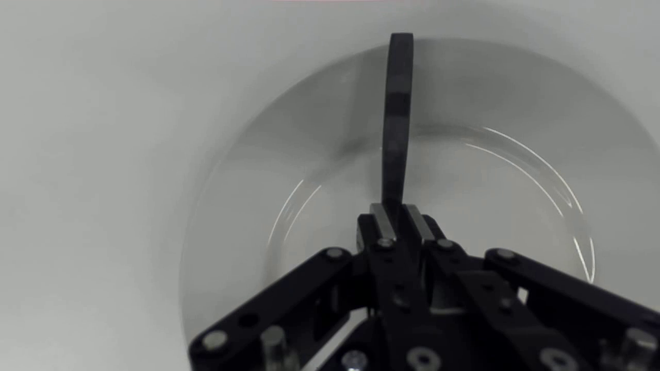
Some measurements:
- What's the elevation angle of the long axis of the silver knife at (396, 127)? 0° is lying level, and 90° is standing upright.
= 10 degrees
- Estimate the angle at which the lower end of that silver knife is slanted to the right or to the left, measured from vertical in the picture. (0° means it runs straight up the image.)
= Left by 4 degrees
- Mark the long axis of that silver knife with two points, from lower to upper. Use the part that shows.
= (390, 214) and (403, 33)
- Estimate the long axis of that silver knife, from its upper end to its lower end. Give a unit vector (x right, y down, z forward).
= x=-0.02, y=0.97, z=0.25
